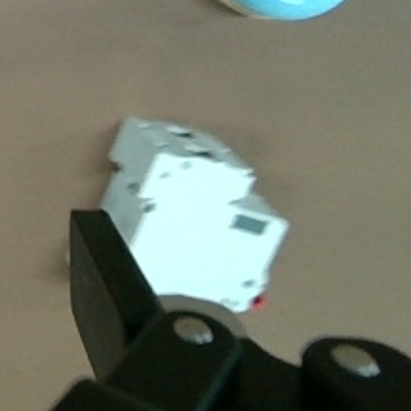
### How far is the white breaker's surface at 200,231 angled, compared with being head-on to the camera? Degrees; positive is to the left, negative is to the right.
-28

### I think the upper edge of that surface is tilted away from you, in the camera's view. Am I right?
no

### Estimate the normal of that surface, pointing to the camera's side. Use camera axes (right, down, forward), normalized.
(0.42, 0.47, -0.78)

